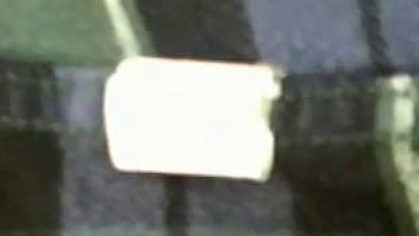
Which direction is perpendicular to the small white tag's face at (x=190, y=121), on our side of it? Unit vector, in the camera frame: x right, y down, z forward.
x=-0.20, y=-0.03, z=-0.98
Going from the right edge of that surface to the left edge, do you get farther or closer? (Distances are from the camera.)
Farther
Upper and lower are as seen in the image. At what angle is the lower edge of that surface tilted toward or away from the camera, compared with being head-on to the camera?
Toward by 2°
